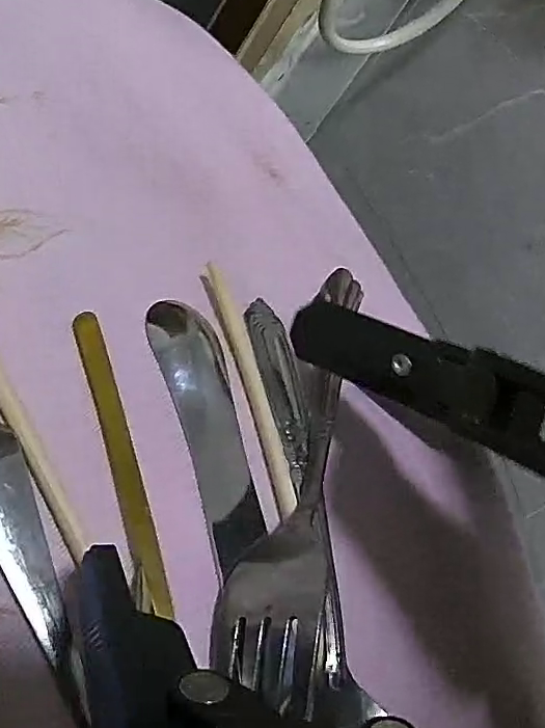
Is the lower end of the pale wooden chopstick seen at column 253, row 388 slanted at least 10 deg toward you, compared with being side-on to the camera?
Yep

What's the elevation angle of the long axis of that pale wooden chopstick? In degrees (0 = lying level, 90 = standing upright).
1 deg

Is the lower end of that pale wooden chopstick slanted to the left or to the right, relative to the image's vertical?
To the right

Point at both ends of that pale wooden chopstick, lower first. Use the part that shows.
column 291, row 516 and column 209, row 263

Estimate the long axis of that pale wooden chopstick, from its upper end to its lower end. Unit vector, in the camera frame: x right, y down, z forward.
[0.30, 0.82, -0.49]

